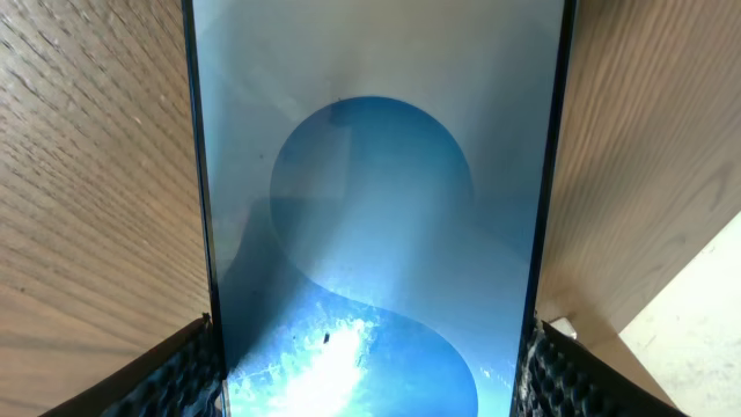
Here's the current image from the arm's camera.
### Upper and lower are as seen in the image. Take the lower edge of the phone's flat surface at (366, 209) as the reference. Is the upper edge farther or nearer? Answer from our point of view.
nearer

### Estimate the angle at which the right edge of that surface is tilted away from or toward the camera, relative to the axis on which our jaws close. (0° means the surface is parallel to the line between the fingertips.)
toward the camera by 3 degrees

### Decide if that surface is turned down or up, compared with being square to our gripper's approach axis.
up

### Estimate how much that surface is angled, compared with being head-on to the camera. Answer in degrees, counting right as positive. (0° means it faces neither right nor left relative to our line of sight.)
-4

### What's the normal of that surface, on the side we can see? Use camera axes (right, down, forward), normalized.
[-0.06, 0.27, -0.96]

